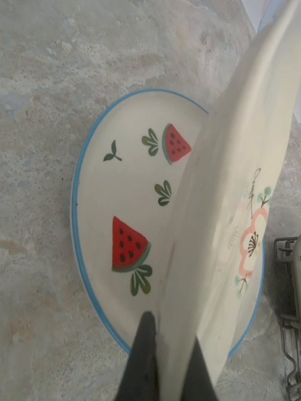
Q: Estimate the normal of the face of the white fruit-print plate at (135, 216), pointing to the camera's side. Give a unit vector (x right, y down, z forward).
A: (0.64, -0.19, -0.75)
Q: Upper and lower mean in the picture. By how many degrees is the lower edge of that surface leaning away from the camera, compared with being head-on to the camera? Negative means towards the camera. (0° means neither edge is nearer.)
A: -10
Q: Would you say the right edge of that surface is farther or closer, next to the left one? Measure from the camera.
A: Farther.
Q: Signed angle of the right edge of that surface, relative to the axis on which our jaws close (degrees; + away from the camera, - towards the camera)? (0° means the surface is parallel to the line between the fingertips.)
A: 42
